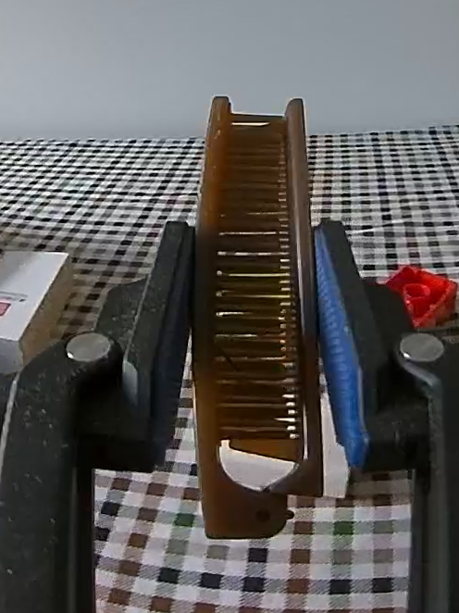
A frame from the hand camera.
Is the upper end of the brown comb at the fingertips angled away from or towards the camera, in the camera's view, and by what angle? Away by 22°.
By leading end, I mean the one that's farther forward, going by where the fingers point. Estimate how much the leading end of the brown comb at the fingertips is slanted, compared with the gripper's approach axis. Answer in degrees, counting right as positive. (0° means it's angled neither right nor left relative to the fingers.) 0
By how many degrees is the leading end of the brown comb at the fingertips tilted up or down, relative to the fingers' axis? Up by 33°.
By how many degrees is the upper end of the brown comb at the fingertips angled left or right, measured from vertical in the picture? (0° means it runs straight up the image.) Left by 1°.
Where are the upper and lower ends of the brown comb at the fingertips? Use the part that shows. [252, 97] and [258, 538]
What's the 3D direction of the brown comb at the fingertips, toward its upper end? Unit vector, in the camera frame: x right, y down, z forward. x=0.01, y=-0.94, z=0.34
